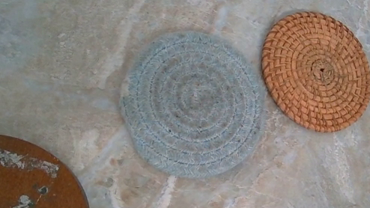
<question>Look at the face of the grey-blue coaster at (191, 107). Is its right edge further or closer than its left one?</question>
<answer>further</answer>
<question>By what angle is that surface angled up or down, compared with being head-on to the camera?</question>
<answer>18 deg up</answer>
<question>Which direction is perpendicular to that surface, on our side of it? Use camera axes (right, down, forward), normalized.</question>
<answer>(0.14, -0.31, -0.94)</answer>
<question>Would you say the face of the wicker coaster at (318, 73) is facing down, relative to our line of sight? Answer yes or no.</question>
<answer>no</answer>
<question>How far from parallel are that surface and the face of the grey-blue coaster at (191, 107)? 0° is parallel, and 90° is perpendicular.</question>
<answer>1 deg</answer>
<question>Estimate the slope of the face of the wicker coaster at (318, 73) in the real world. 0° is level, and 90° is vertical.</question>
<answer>1 deg</answer>
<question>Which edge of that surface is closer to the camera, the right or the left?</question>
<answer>left</answer>
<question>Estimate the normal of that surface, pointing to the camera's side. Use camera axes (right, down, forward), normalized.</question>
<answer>(0.14, -0.30, -0.94)</answer>
